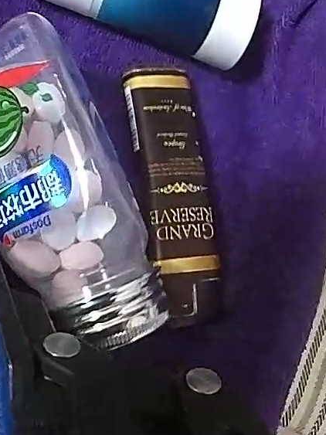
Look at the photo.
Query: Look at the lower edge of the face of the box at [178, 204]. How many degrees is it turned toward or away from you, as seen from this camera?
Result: 16 degrees toward
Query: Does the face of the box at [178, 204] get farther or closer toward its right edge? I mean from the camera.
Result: farther
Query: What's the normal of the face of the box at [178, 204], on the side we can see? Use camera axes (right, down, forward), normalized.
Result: [0.37, -0.22, -0.90]
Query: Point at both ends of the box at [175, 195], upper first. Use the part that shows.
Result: [150, 65] and [188, 326]
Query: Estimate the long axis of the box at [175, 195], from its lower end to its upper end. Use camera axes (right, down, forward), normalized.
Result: [-0.15, -0.97, 0.19]
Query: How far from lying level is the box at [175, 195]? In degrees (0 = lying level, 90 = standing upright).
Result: 3 degrees
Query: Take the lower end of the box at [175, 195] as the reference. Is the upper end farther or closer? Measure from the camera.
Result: farther
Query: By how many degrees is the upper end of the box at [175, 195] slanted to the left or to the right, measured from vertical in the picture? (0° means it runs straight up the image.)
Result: 8 degrees left
